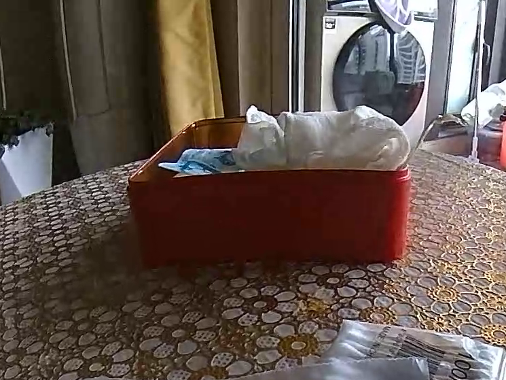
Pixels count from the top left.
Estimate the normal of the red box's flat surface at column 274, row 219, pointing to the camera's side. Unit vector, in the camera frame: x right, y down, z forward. x=-0.14, y=0.34, z=-0.93
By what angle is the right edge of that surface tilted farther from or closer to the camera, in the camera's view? 7 degrees closer to the camera
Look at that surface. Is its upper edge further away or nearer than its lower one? Nearer
